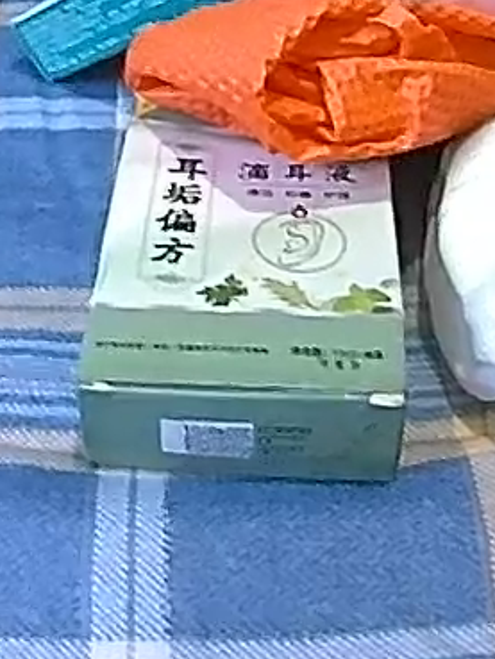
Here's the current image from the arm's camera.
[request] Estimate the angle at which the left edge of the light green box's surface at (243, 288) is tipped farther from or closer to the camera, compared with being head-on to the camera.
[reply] closer to the camera by 3 degrees
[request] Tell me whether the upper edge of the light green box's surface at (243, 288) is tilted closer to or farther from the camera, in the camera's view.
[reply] farther from the camera
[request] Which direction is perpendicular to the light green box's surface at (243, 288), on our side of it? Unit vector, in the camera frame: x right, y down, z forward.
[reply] (0.03, -0.69, -0.72)
